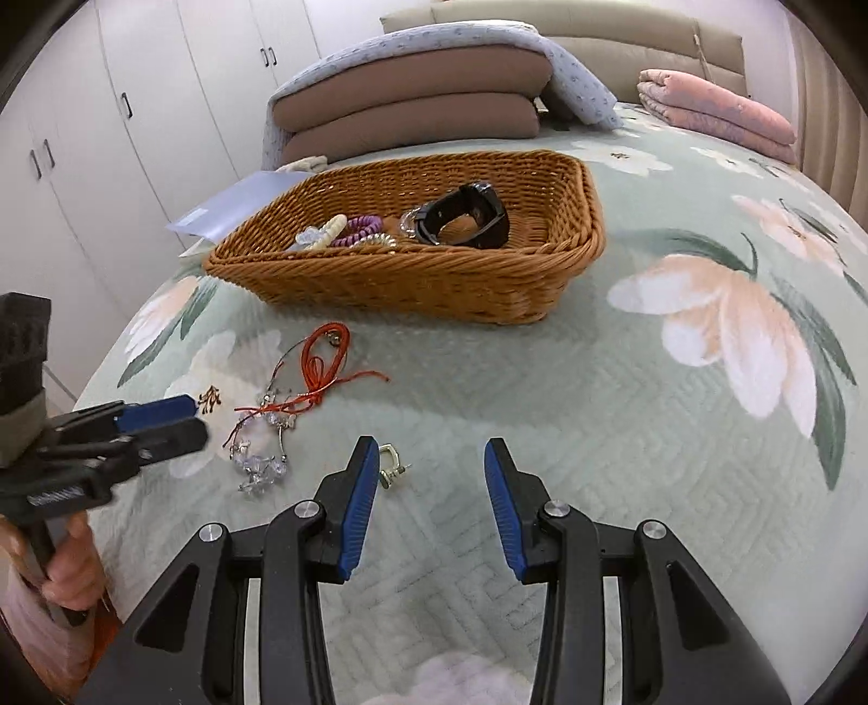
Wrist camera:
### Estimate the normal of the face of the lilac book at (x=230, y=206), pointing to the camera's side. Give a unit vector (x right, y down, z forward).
[0.13, -0.61, -0.78]

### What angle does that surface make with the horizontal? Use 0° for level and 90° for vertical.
19 deg

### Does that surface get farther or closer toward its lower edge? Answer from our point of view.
closer

